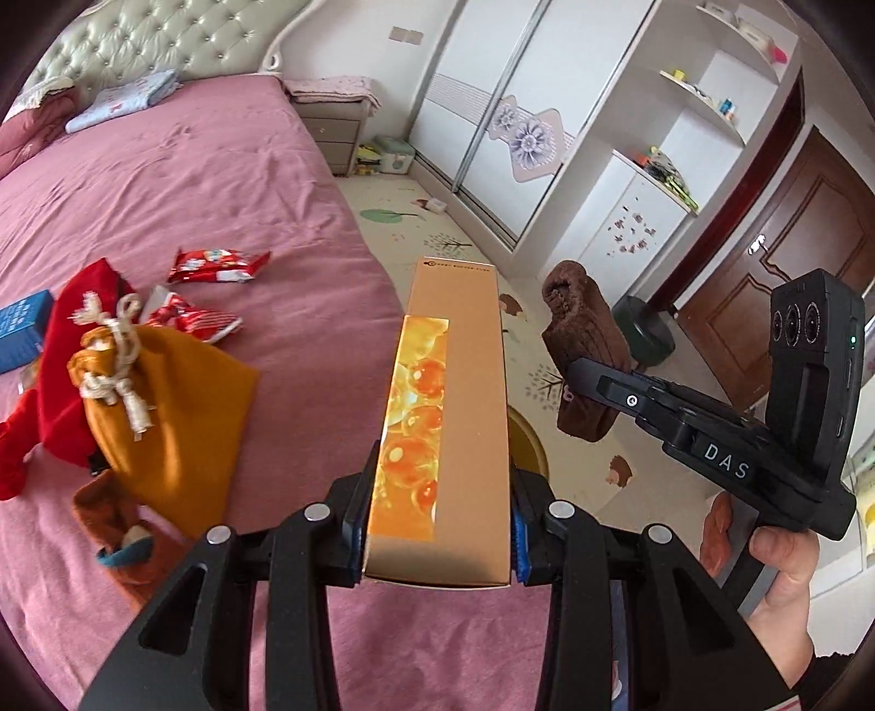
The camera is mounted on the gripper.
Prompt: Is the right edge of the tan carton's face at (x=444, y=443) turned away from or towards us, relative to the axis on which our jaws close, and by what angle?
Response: away by 4°

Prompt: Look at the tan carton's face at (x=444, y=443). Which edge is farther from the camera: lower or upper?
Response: upper

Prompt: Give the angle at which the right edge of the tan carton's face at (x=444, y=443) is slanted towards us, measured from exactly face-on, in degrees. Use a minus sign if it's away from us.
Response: -6

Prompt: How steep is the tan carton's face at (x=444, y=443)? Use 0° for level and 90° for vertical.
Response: 16°

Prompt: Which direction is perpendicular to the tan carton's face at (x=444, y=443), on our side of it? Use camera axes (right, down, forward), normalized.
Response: (0.08, -0.65, -0.75)

